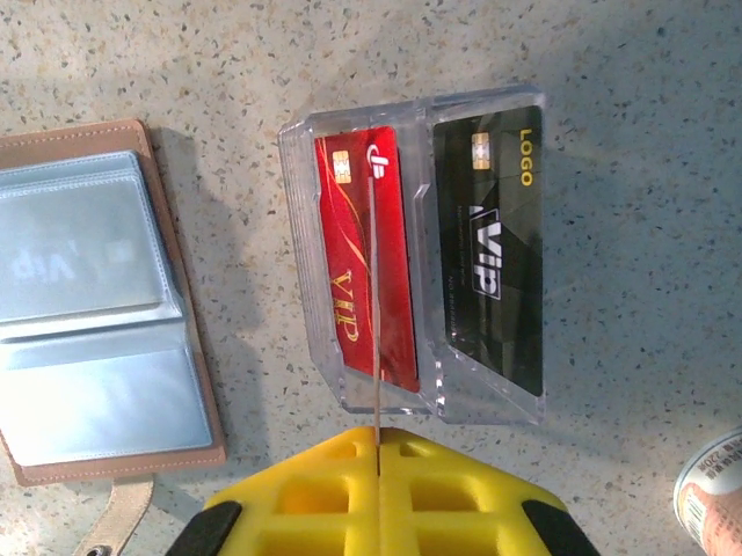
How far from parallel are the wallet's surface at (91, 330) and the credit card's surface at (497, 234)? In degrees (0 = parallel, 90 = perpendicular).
65 deg
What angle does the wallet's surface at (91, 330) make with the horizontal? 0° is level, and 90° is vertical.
1 deg
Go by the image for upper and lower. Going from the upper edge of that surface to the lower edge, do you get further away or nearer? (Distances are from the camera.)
further away
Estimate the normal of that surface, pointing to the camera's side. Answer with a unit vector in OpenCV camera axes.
(0.00, 0.29, -0.96)
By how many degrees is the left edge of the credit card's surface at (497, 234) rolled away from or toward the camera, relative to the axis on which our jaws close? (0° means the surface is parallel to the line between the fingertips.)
64 deg away
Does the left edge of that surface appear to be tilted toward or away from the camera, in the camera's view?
away
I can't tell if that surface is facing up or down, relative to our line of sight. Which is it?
down
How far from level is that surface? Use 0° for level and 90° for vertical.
65 deg
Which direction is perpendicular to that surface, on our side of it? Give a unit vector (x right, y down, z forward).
(-0.90, 0.18, -0.38)
